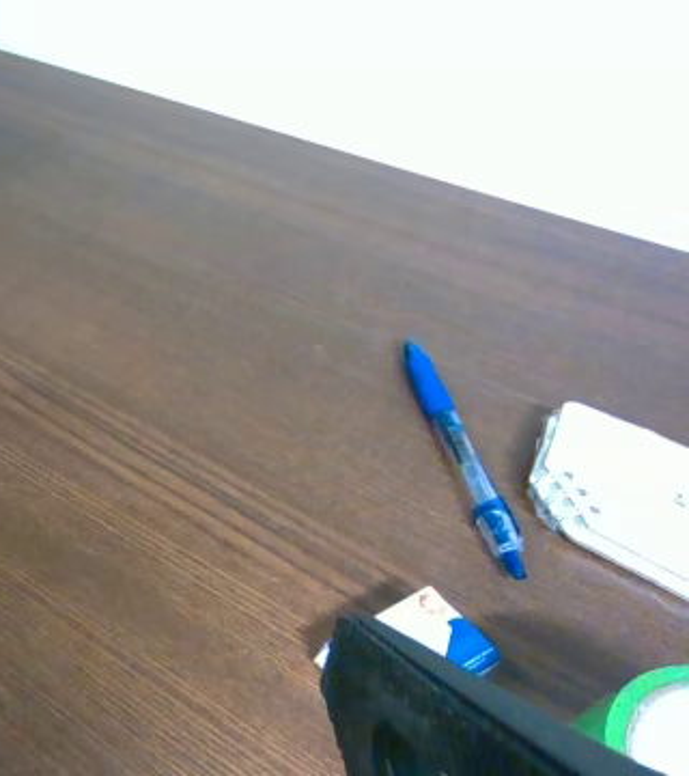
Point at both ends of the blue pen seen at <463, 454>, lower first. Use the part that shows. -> <525, 578> and <406, 342>
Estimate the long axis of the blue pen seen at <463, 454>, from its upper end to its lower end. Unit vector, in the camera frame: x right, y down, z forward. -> [0.23, 0.68, -0.69]
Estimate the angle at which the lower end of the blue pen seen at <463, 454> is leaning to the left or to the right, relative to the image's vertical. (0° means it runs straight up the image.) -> 27 degrees to the right
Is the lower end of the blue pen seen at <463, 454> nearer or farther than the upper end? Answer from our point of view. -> nearer
